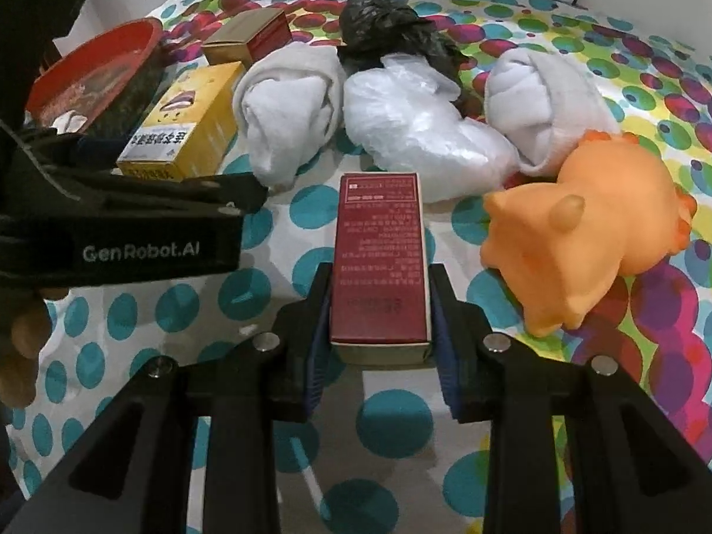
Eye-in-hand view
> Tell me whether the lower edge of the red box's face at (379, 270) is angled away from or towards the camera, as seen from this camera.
towards
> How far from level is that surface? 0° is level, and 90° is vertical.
6°
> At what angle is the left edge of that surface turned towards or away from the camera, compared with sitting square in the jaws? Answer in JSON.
{"direction": "away", "degrees": 2}
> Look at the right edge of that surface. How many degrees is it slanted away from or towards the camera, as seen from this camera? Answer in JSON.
{"direction": "towards", "degrees": 2}
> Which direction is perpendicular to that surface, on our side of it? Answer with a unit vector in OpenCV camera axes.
[-0.08, -0.42, -0.90]
